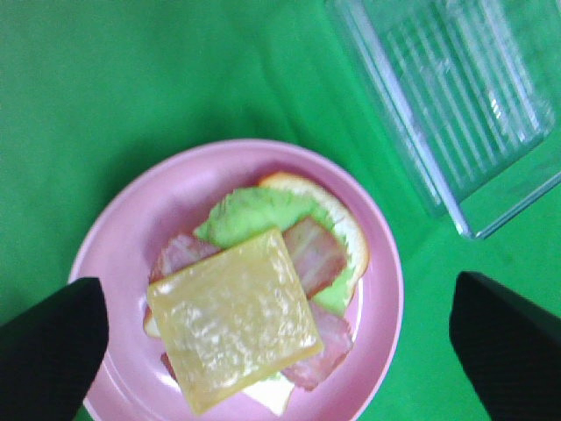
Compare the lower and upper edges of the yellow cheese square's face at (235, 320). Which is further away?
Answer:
The lower edge.
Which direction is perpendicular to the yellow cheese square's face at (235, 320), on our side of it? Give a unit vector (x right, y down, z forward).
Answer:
(0.17, 0.09, -0.98)
